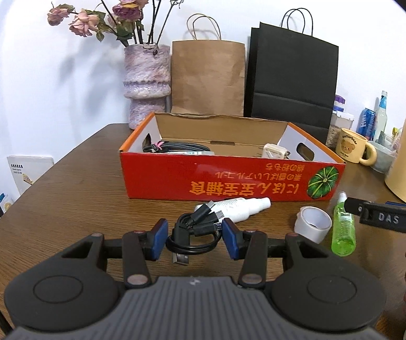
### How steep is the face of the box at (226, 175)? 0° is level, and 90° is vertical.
87 degrees

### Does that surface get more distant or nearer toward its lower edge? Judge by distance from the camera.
more distant

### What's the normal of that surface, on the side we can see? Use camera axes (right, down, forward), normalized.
x=0.05, y=0.52, z=-0.85

